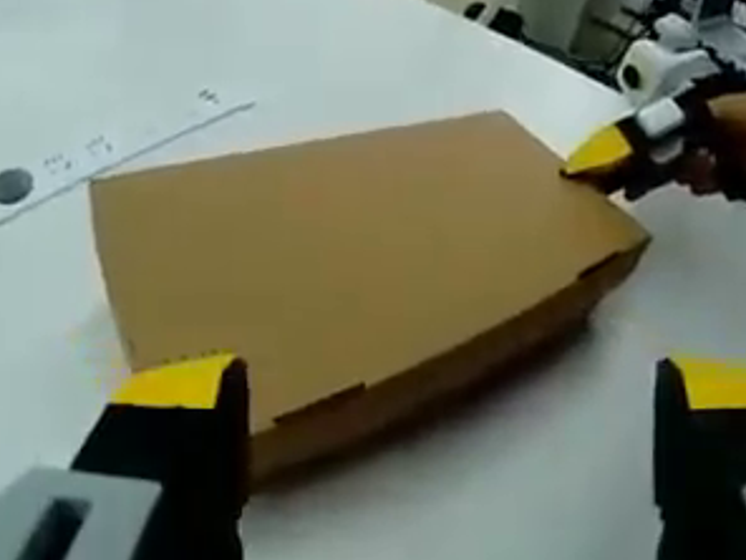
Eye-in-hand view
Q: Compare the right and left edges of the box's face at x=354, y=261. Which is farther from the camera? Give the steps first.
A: Normal (right, down, forward): x=0.18, y=-0.63, z=-0.75
Result: the right edge
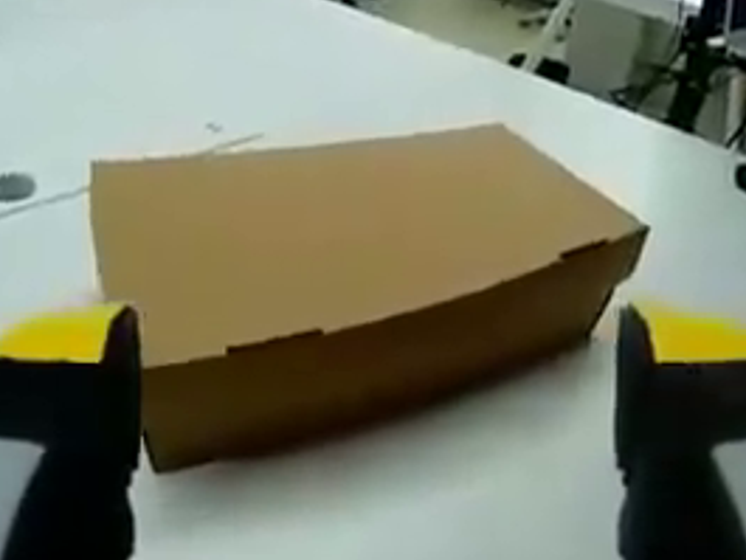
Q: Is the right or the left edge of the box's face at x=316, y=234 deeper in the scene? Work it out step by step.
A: Normal (right, down, forward): x=0.15, y=-0.75, z=-0.65
Result: the right edge
